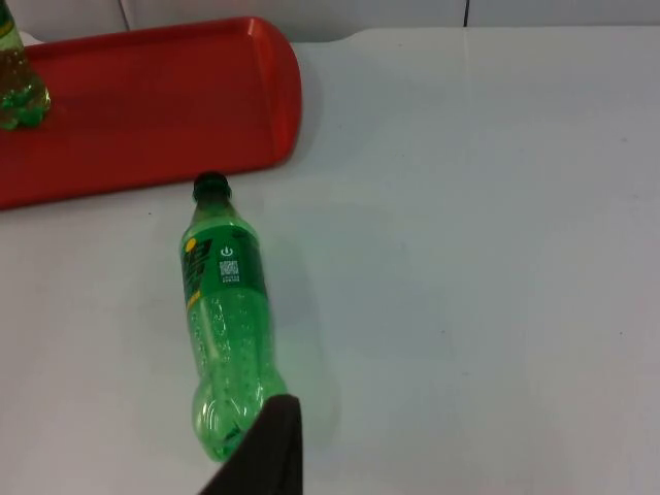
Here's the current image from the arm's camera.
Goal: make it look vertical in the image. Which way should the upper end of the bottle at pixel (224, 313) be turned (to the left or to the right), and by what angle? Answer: turn it 5 deg right
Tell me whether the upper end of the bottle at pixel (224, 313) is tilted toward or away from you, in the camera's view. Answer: away
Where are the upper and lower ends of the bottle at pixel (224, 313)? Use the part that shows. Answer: (210, 172) and (238, 458)
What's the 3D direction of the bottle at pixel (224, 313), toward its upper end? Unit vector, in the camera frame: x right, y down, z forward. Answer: (-0.18, -0.77, 0.61)
